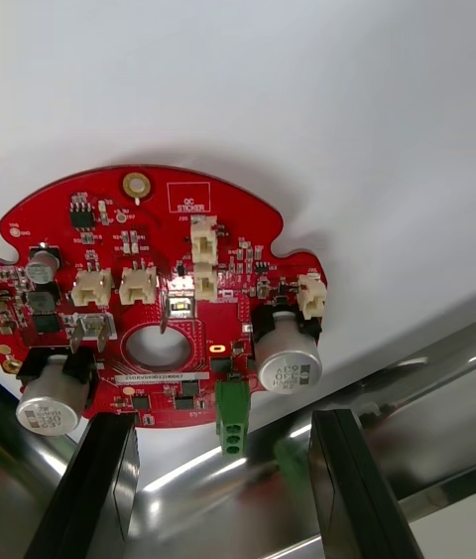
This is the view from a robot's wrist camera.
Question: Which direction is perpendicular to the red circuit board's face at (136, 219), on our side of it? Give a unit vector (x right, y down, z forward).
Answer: (0.08, 0.59, -0.80)

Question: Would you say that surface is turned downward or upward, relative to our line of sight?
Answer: down

